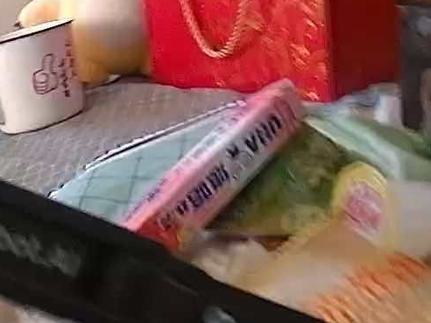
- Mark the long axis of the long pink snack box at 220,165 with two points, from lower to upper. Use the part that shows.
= 145,245 and 297,88
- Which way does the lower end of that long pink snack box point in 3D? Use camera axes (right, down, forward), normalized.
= x=-0.60, y=0.62, z=-0.51
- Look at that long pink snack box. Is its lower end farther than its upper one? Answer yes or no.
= no
